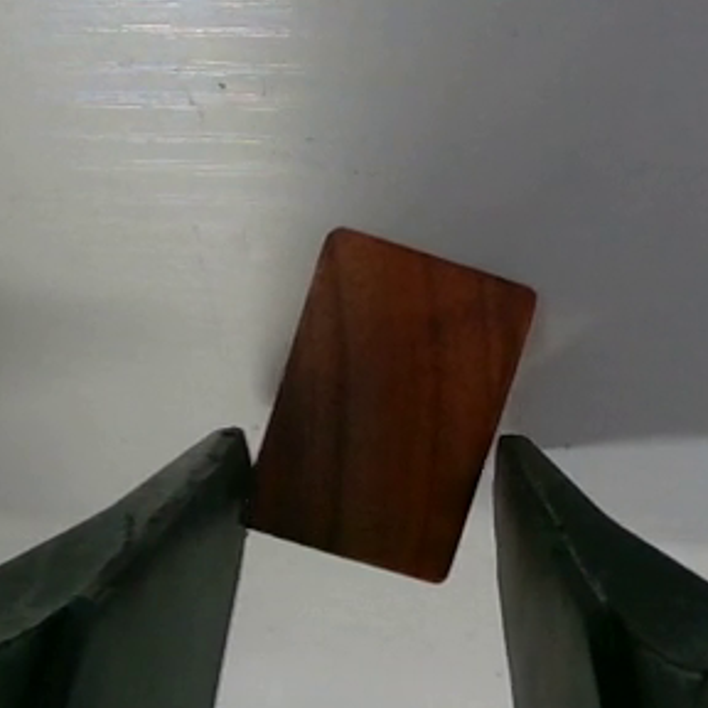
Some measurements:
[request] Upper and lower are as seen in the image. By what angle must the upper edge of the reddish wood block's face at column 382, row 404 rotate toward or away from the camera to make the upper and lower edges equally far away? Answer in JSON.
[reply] {"turn": "away", "degrees": 6}
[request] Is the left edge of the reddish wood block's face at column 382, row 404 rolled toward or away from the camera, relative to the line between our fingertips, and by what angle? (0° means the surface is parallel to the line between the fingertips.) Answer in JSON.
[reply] {"direction": "toward", "degrees": 3}
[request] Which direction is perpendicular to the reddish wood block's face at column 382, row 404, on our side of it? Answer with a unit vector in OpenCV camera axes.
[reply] x=-0.01, y=0.05, z=-1.00
